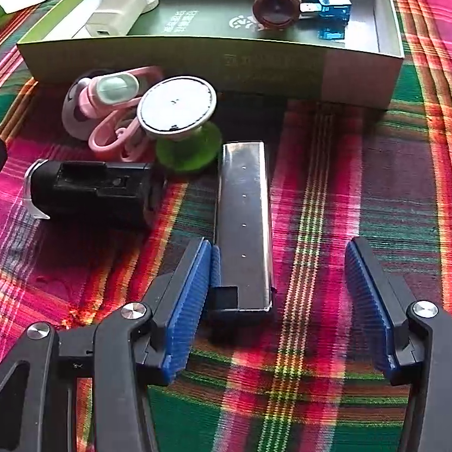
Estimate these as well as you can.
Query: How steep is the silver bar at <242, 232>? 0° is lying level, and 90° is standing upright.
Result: 1°.
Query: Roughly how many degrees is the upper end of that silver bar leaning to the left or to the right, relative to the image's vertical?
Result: 2° left.
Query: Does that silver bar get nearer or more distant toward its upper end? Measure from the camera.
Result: More distant.
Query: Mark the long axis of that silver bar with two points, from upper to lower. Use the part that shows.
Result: <240, 142> and <245, 321>
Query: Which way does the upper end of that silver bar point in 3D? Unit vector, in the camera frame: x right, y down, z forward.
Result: x=0.01, y=-0.90, z=0.43
